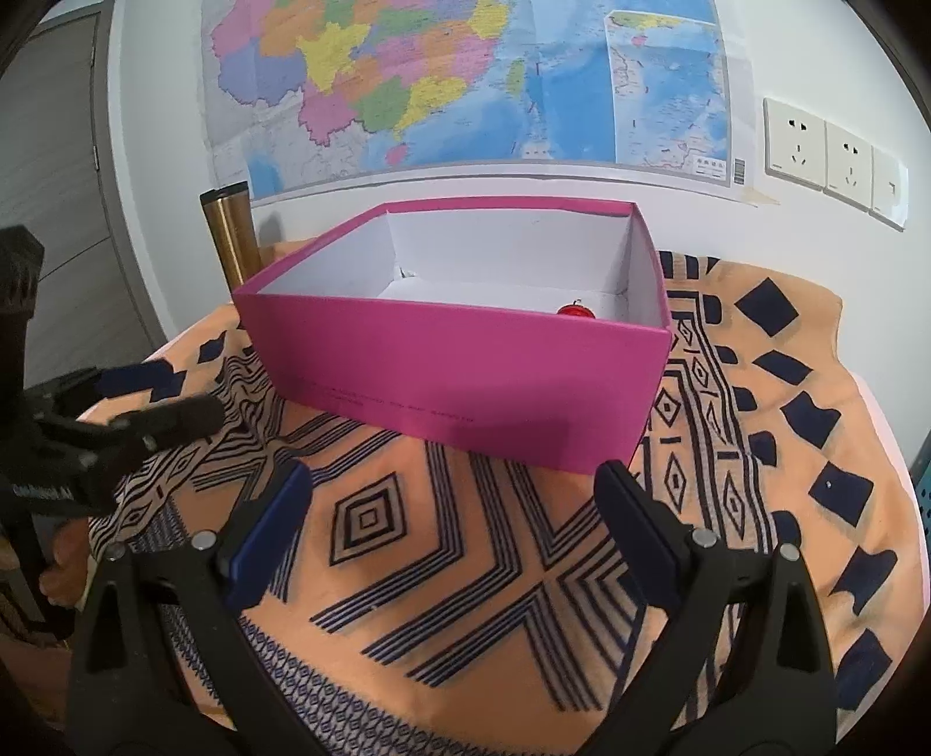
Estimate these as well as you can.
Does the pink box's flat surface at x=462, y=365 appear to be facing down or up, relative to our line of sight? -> down
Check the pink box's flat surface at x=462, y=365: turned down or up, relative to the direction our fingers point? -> down
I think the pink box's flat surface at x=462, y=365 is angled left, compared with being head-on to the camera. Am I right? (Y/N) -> Y
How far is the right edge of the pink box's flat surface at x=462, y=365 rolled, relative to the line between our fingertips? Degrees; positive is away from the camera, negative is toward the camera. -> -23
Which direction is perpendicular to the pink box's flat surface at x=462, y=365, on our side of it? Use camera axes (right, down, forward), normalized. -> [-0.36, 0.63, -0.69]
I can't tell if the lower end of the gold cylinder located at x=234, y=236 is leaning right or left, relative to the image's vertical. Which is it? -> right
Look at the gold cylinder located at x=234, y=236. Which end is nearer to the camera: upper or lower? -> upper
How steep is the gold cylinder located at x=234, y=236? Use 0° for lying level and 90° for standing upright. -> 85 deg
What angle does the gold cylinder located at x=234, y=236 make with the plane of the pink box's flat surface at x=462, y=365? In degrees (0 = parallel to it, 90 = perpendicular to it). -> 3 deg
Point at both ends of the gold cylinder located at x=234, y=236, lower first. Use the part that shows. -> x=247, y=285 and x=223, y=186
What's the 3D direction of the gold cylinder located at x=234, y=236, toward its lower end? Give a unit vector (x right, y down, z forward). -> [0.01, 0.78, 0.63]
